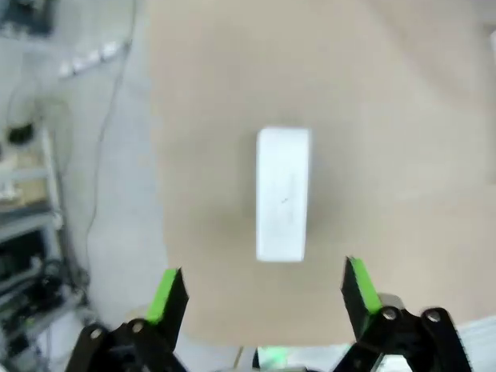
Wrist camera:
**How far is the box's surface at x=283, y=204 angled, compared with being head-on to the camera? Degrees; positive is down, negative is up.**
13

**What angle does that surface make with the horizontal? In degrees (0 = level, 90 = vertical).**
0°.

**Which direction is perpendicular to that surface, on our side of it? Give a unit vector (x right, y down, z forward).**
(-0.21, 0.16, -0.96)

